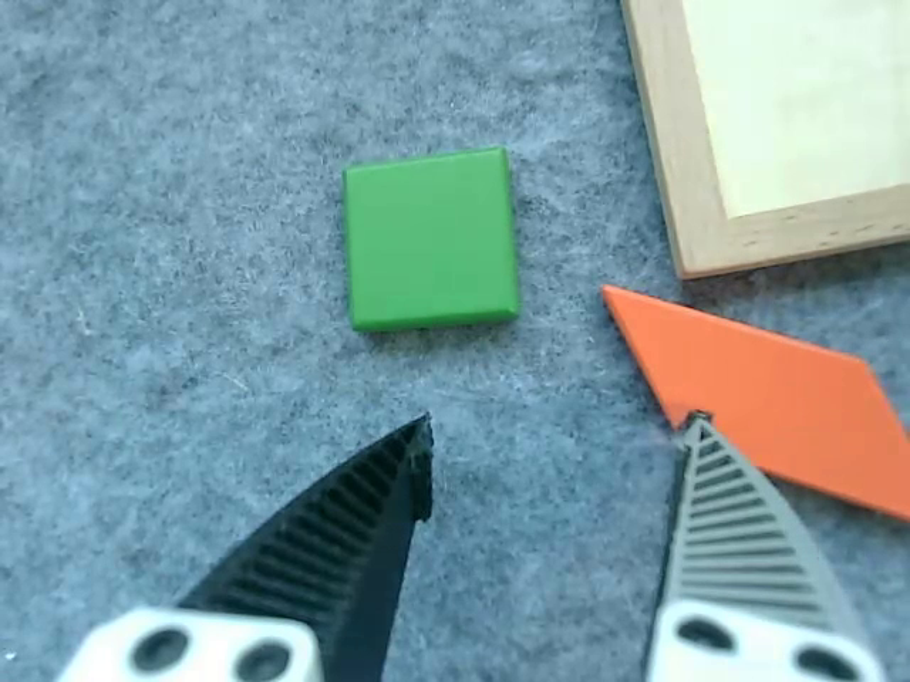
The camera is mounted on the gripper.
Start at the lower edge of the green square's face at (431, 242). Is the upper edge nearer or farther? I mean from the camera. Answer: Farther
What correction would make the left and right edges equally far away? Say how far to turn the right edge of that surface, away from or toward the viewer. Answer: Turn it 11° away from the viewer
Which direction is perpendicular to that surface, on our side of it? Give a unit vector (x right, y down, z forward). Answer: x=-0.16, y=-0.09, z=-0.98
